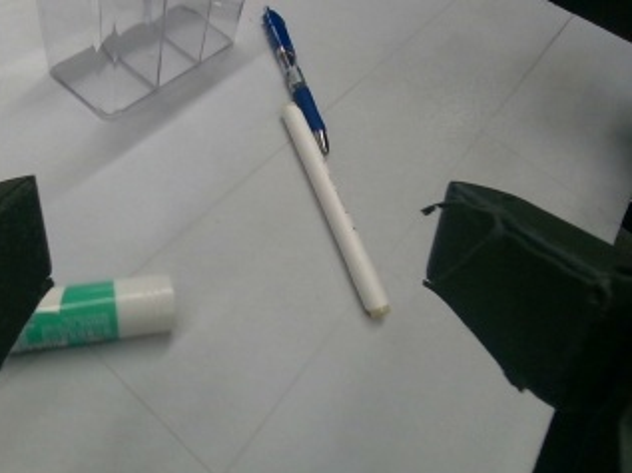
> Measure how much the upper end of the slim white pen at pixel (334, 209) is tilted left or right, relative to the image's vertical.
Left by 24°.
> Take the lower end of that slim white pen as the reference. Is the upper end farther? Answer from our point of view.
Yes.
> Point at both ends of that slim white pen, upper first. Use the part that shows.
(287, 105) and (382, 316)
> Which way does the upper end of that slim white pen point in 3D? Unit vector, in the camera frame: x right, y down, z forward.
(-0.35, -0.86, 0.37)
